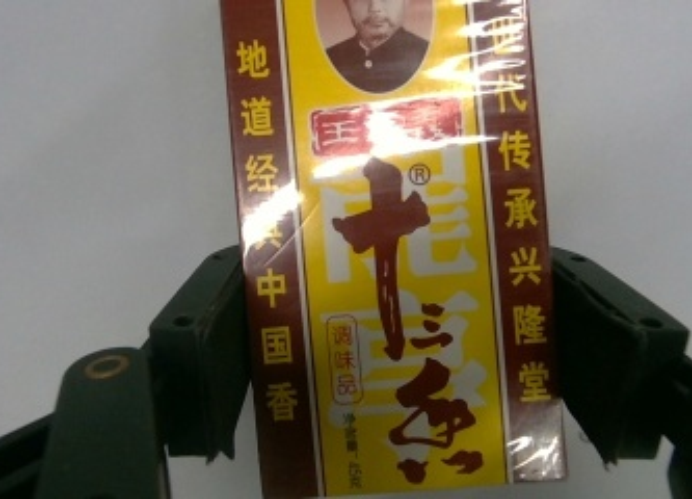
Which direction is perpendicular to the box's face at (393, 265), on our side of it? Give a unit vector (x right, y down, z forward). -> x=-0.03, y=-0.02, z=-1.00
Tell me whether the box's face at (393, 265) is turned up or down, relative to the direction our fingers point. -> up
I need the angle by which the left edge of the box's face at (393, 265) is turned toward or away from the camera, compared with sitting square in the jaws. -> 2° away from the camera
